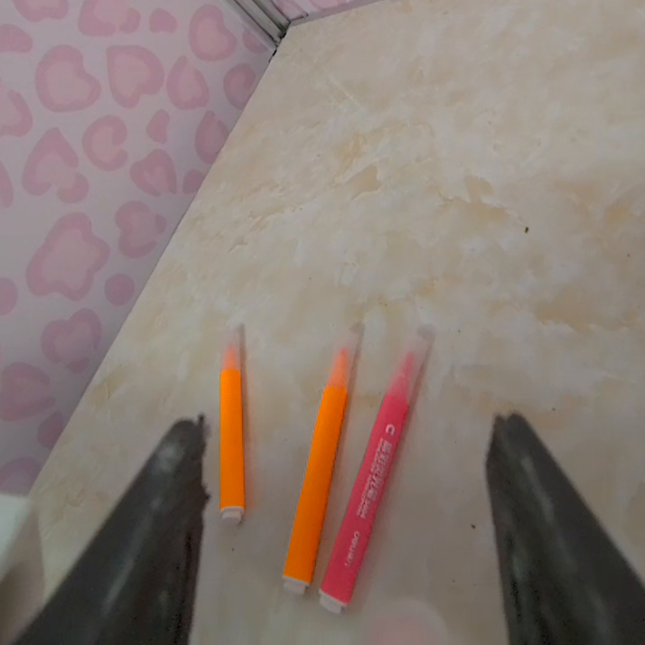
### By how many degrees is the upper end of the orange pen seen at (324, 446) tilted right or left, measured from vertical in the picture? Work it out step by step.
Ends: upper (351, 323); lower (292, 591)
Result: Right by 12 degrees

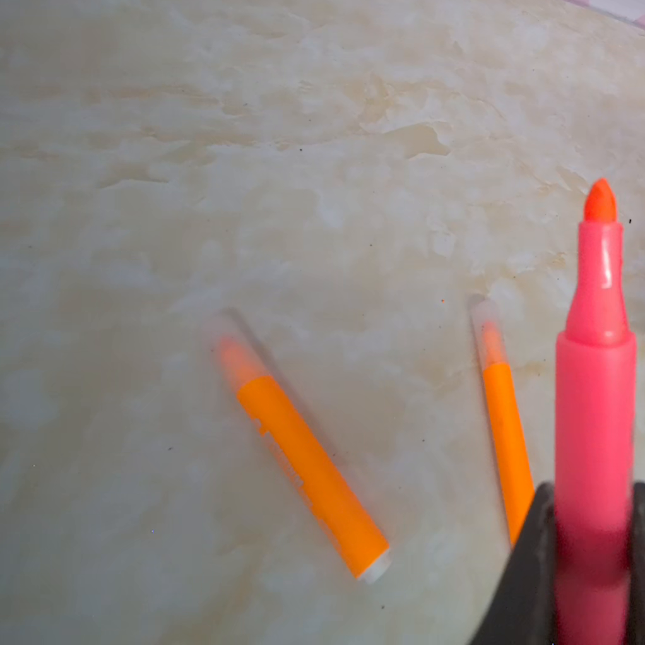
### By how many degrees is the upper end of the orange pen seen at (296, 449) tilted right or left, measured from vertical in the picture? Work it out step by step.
Ends: upper (211, 318); lower (380, 576)
Result: Left by 33 degrees

